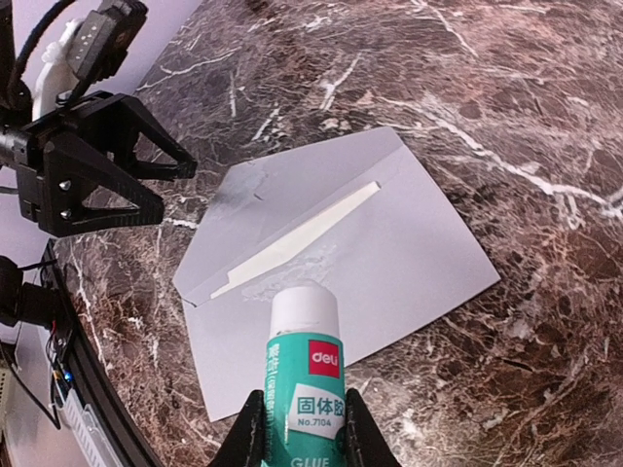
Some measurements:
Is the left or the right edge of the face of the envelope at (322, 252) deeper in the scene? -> the left edge
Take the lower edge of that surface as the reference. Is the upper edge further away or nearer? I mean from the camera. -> further away
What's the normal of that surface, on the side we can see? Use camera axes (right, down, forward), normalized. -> x=-0.47, y=-0.34, z=-0.81
